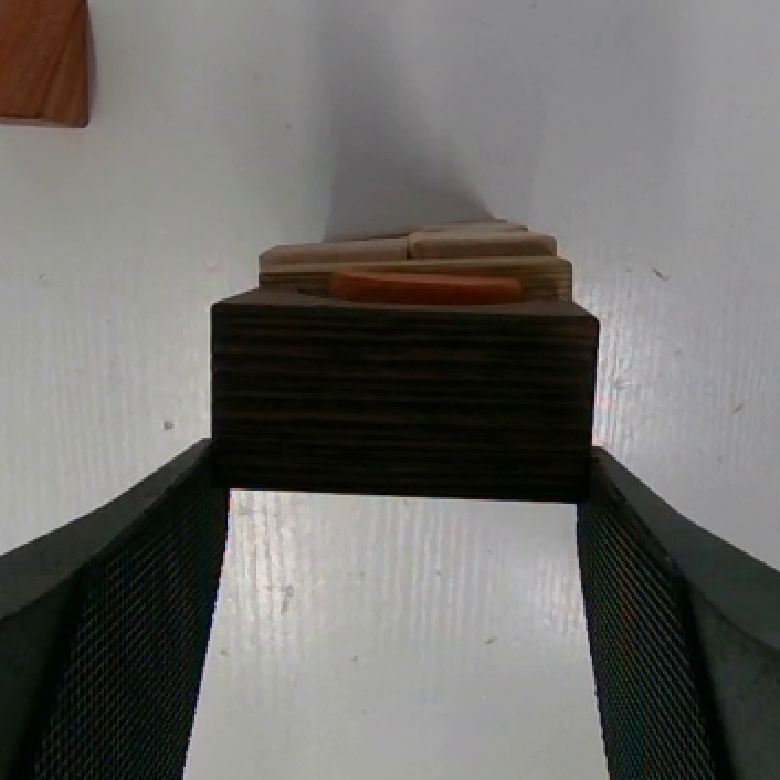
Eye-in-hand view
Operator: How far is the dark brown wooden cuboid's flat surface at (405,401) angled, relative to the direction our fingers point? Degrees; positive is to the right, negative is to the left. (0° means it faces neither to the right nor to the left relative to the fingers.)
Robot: 2
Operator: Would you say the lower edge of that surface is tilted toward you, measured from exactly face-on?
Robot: no
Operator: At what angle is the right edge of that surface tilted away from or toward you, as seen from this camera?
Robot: 1 deg toward
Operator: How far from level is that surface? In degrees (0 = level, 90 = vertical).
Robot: 3 deg
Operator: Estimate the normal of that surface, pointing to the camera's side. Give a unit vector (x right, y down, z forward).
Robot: [-0.04, 0.23, -0.97]
